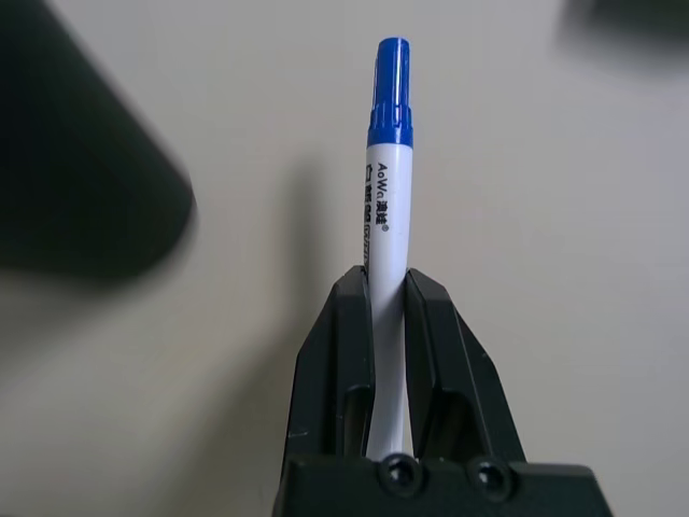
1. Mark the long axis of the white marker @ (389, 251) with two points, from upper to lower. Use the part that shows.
(389, 38) and (388, 460)
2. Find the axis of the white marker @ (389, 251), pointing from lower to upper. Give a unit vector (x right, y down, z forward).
(0.00, -1.00, -0.08)
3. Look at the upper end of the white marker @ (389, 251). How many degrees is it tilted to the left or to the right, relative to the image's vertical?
0°
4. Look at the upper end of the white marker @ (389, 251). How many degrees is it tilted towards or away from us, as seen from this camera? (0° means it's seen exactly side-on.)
towards by 5°
